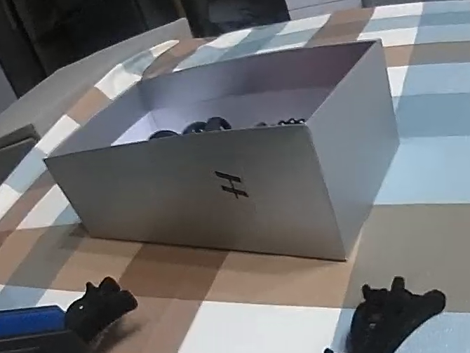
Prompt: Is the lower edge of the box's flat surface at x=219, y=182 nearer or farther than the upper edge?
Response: Farther

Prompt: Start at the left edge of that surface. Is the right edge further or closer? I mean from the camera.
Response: Closer

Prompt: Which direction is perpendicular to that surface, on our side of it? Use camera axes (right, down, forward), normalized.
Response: x=-0.48, y=0.57, z=-0.66

